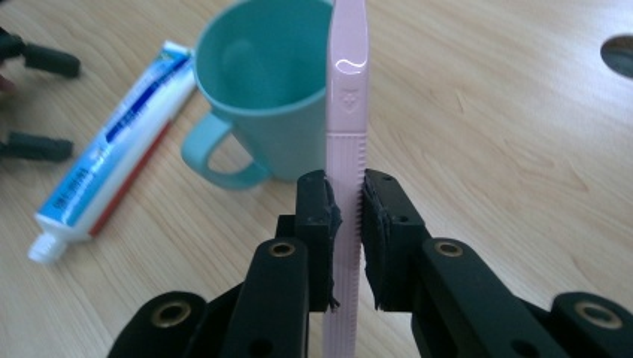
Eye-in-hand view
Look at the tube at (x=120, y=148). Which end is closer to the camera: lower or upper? Lower
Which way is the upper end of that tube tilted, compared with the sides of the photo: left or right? Right
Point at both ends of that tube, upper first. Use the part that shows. (x=189, y=50) and (x=40, y=262)
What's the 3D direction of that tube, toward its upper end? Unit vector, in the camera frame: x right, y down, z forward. x=0.31, y=-0.85, z=0.42
